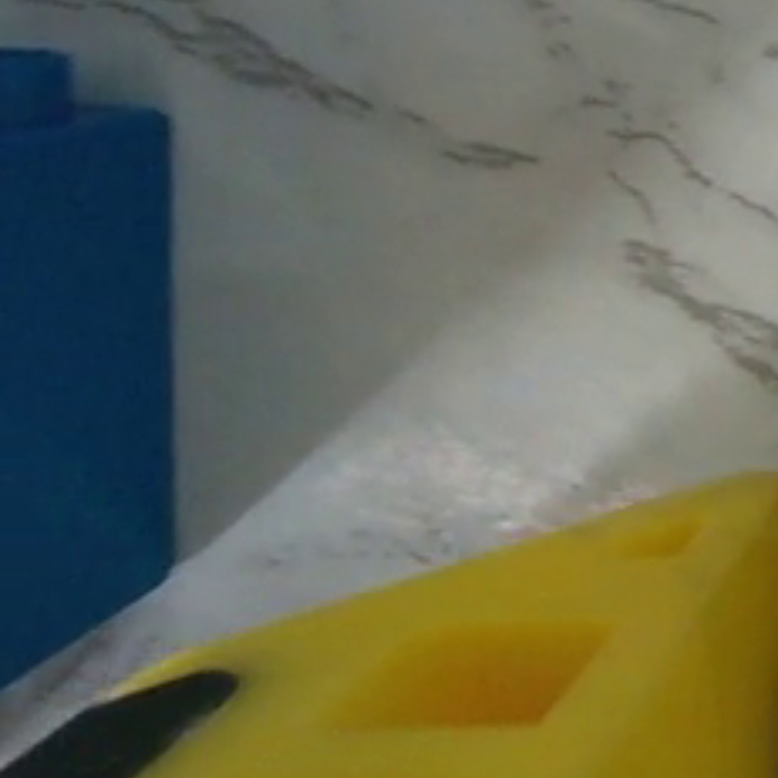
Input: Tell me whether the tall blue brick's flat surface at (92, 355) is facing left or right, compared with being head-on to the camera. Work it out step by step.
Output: Normal (right, down, forward): (0.87, 0.13, -0.47)
Result: Right.
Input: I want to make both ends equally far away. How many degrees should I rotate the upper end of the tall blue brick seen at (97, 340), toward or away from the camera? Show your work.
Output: Ends: upper (81, 48); lower (113, 650)
Axis, lower to upper (right, down, forward): (-0.07, -0.93, -0.37)
Result: Turn it away from the camera by 19 deg.
